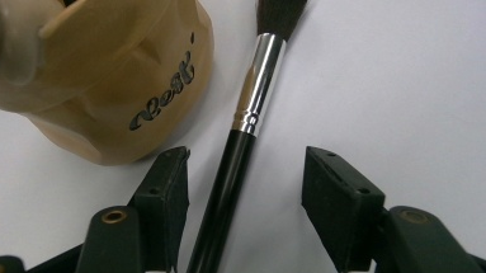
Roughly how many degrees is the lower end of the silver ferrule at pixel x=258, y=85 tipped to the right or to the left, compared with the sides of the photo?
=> to the left by 20 deg
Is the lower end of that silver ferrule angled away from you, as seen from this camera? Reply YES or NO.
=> NO
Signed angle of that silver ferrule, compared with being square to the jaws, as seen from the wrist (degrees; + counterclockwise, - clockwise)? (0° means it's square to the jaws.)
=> -22
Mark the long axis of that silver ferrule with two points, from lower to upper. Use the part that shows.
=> x=241, y=131 and x=276, y=35
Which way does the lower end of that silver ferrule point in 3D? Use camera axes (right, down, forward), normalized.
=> [-0.33, 0.92, -0.21]
